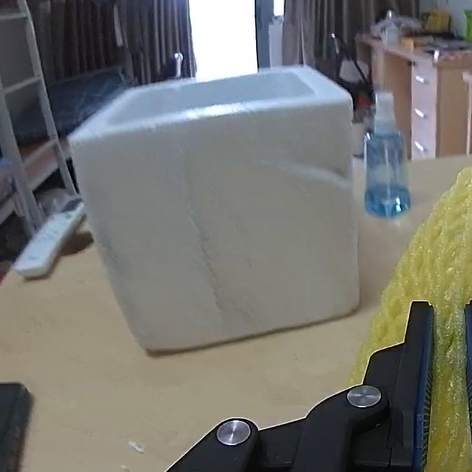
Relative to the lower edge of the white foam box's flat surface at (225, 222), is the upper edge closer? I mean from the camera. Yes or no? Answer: Yes.
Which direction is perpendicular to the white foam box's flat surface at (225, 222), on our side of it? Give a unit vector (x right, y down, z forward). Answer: [0.05, 0.48, -0.88]
